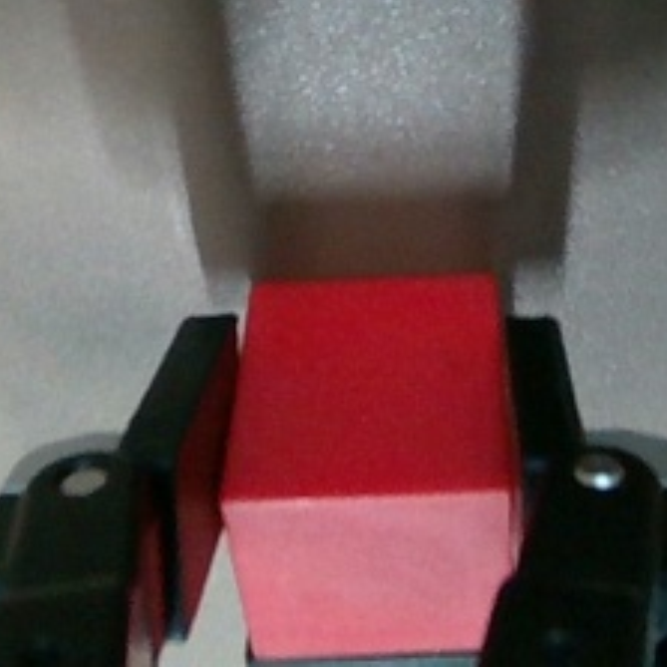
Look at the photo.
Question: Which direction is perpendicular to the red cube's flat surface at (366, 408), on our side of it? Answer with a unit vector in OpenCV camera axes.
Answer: (-0.06, -0.75, -0.66)

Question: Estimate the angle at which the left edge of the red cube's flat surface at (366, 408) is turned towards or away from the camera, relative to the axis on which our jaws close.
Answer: 0°.

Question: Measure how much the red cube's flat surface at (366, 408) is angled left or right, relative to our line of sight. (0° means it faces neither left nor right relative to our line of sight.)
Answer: Left by 4°.

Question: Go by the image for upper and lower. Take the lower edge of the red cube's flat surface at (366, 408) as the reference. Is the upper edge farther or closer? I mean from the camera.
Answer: Farther.

